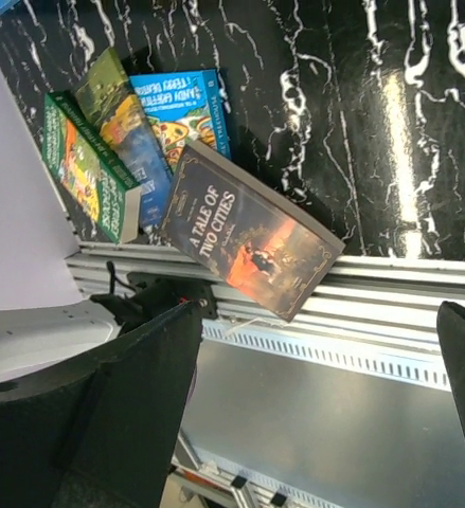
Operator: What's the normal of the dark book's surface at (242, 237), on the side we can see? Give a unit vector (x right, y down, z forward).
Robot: x=-0.51, y=0.50, z=-0.70
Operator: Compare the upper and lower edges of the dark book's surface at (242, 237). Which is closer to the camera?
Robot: Upper
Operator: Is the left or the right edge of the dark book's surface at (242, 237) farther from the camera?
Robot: Left
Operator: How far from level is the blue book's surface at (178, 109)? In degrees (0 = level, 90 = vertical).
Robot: 2°
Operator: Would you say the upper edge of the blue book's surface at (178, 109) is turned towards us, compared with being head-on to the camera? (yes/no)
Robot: Yes
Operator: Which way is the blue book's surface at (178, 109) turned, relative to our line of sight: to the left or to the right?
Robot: Left
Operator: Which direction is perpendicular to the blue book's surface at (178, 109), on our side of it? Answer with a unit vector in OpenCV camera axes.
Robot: x=-0.61, y=0.45, z=-0.65
